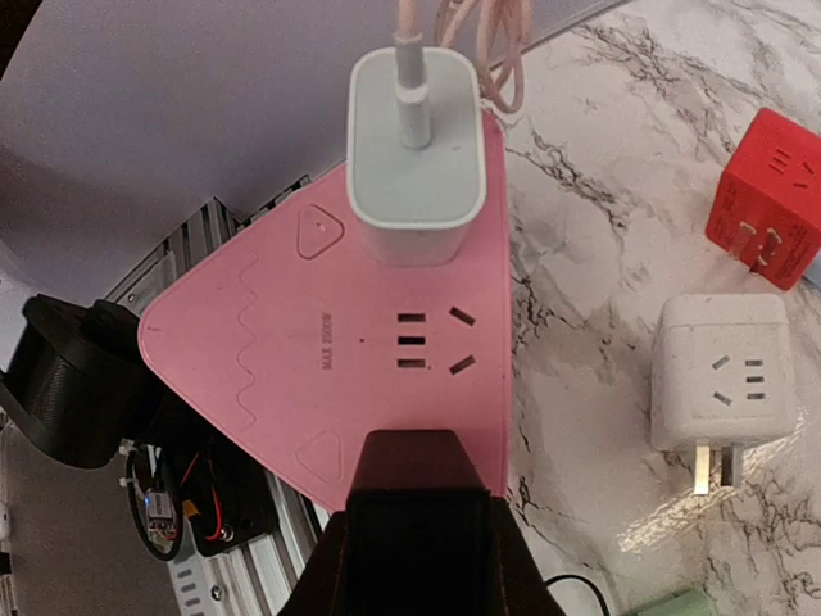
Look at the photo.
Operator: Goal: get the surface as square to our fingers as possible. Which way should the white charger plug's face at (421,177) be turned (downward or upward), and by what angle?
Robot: turn it down by 30°
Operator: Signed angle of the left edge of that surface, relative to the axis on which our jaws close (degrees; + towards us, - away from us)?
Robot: -3
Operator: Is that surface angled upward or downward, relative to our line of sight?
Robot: up
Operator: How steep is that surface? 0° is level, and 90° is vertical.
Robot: 29°
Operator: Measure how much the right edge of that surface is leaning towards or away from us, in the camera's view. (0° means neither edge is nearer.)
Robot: towards by 1°
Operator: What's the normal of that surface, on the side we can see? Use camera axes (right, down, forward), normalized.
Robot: x=-0.04, y=-0.07, z=-1.00
